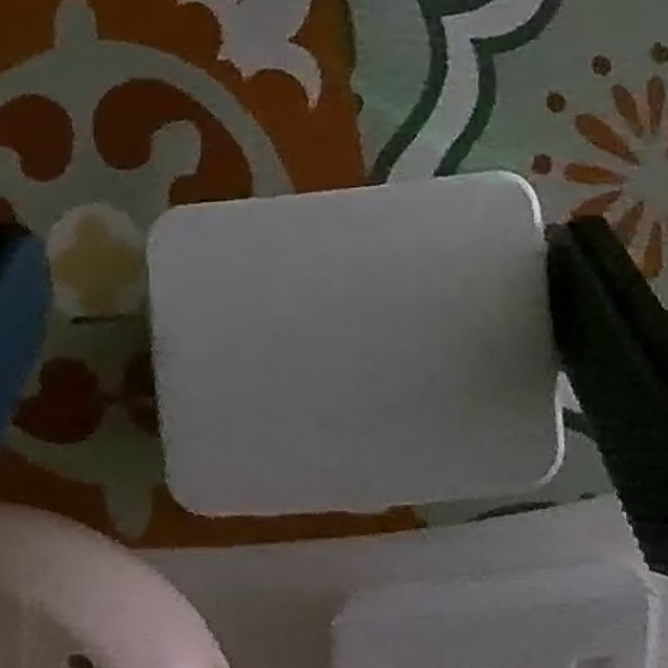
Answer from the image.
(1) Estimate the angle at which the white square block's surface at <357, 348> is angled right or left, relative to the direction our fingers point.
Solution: 9 degrees left.
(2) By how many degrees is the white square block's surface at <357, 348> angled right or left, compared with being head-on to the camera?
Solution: 4 degrees left.
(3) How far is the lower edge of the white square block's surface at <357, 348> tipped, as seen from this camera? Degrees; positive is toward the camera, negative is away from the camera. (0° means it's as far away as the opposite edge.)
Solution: -7
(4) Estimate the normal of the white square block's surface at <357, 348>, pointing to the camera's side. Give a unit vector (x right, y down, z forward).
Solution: (-0.09, 0.11, -0.99)
